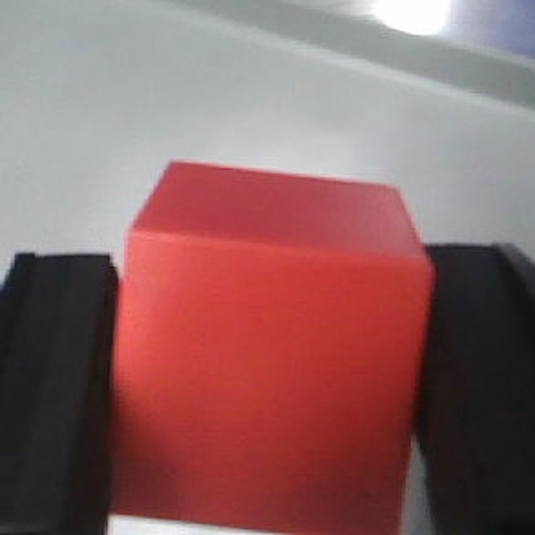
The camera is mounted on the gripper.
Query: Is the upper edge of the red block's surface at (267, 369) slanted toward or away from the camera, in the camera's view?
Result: toward the camera
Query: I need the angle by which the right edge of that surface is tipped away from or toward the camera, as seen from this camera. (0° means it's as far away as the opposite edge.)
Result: 0 degrees
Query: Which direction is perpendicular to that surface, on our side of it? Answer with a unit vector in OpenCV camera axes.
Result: (0.00, 0.34, -0.94)
